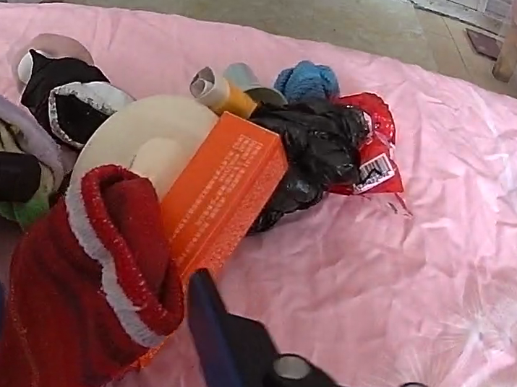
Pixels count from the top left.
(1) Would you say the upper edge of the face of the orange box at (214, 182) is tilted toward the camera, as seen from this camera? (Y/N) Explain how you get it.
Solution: Normal (right, down, forward): [-0.04, -0.35, -0.94]
Result: N
